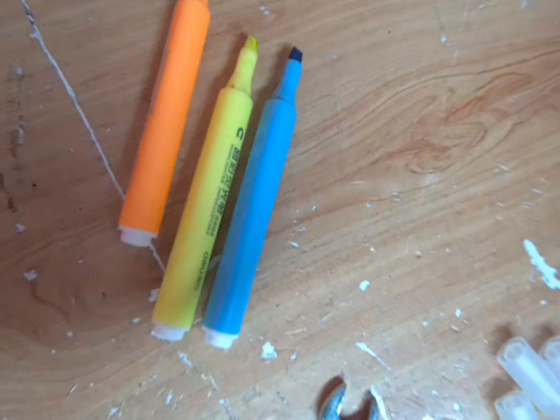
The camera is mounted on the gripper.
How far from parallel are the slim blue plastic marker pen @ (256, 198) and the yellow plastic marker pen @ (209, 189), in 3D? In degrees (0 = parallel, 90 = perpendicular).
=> 2°
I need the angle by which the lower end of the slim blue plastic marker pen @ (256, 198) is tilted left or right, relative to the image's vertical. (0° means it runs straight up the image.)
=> left by 15°
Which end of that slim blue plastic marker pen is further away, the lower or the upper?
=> the upper end
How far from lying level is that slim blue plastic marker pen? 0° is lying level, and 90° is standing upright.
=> 2°
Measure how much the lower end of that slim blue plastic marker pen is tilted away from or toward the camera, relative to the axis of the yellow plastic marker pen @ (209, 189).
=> toward the camera by 2°
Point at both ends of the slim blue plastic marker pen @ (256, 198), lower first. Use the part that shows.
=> (215, 346) and (298, 48)
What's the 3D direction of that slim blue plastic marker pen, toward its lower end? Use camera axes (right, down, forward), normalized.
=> [-0.27, 0.95, -0.17]
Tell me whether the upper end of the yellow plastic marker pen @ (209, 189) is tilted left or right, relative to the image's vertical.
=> right
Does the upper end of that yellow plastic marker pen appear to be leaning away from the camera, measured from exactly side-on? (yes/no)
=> yes
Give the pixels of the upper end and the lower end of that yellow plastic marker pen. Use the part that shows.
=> (252, 37) and (167, 340)
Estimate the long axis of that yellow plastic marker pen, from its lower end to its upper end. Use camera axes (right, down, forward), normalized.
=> [0.26, -0.96, 0.13]
